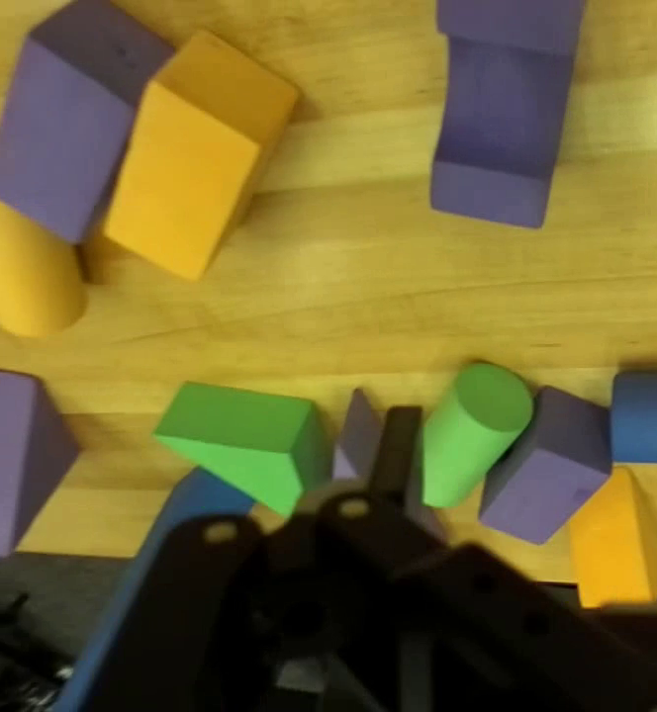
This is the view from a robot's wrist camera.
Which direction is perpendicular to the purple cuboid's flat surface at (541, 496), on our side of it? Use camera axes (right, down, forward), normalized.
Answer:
(-0.26, 0.67, -0.70)
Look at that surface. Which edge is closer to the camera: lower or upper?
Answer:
the upper edge
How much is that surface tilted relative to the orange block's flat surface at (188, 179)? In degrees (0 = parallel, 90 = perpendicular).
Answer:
2 degrees
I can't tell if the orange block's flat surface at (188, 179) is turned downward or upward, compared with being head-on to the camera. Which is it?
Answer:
downward
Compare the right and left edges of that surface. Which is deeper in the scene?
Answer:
the left edge
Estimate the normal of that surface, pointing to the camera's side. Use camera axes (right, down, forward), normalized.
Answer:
(-0.28, 0.69, -0.67)
